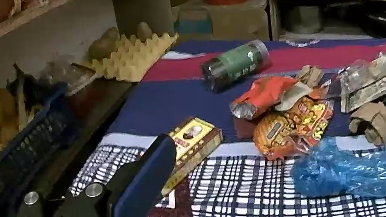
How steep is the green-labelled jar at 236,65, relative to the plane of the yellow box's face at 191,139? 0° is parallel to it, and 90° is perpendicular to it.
4°

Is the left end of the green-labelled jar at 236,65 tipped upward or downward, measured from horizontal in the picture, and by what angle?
28° downward

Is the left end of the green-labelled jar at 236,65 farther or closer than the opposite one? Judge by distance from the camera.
Closer

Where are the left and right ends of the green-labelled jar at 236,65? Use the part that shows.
205,81 and 267,49

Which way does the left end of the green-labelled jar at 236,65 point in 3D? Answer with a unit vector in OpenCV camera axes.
x=-0.83, y=0.48, z=-0.30

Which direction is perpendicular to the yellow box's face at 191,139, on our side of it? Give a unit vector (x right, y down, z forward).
x=-0.18, y=-0.80, z=-0.57

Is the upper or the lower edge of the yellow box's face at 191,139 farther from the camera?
The upper edge

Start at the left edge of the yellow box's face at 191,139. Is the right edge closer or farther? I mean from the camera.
Closer

